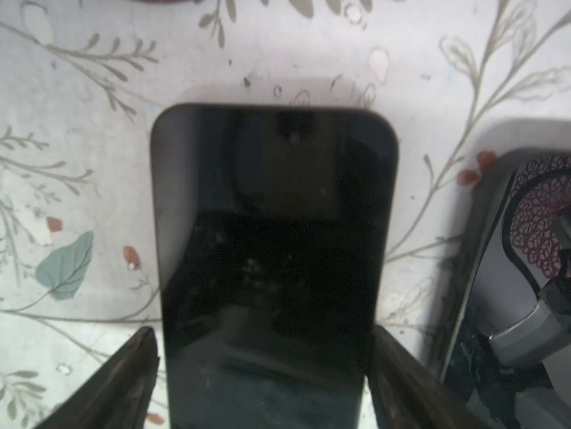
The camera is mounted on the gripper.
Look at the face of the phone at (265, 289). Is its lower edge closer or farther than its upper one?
Farther.
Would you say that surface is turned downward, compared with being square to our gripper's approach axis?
No.
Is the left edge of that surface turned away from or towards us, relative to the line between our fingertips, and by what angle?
Away from us by 7°.
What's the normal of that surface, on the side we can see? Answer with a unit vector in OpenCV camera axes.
x=-0.03, y=0.33, z=-0.94
